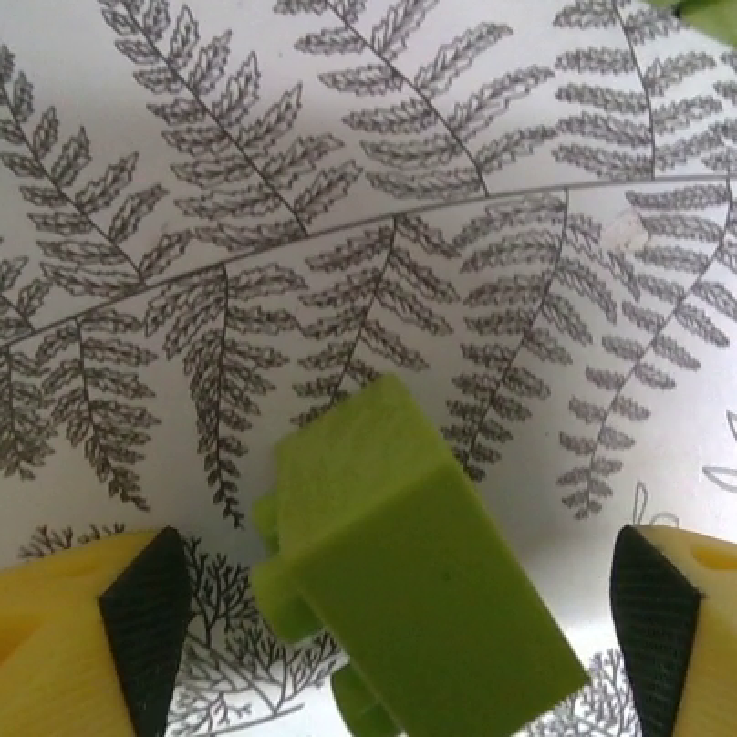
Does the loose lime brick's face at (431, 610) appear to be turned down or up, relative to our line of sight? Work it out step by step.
Normal (right, down, forward): (0.15, 0.24, -0.96)
Result: Down

